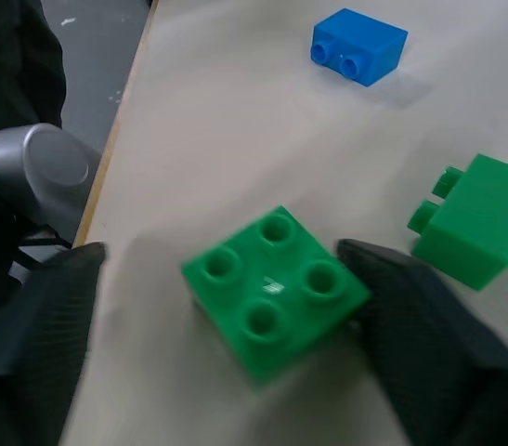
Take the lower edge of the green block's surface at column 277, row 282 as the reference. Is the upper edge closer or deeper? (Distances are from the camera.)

deeper

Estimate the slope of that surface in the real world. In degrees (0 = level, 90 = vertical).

1°

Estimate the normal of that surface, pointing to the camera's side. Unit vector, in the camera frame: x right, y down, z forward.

(-0.01, -0.56, -0.83)

